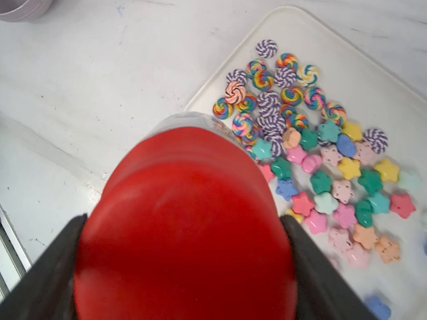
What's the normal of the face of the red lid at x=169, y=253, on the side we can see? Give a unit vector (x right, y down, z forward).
(-0.02, 0.14, -0.99)
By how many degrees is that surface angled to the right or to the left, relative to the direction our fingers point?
left by 9°
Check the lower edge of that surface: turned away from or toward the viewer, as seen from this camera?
away
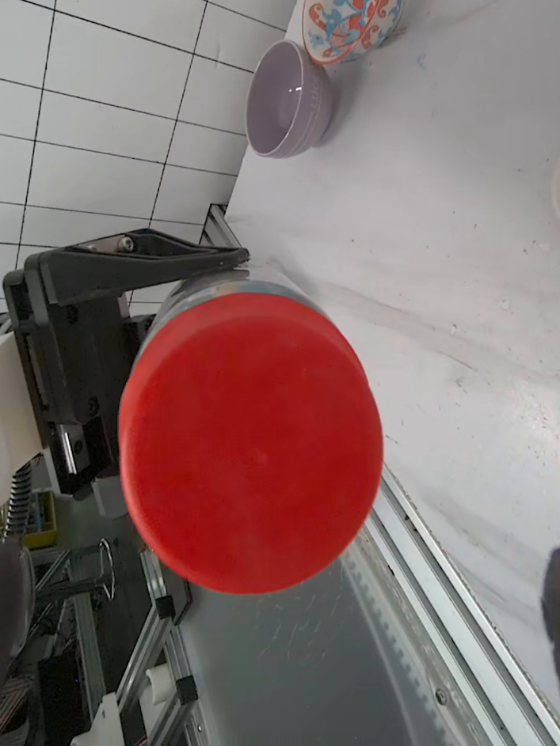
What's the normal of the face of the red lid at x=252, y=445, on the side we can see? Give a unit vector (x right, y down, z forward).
(0.13, 0.22, -0.97)
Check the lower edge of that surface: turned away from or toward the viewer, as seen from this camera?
away
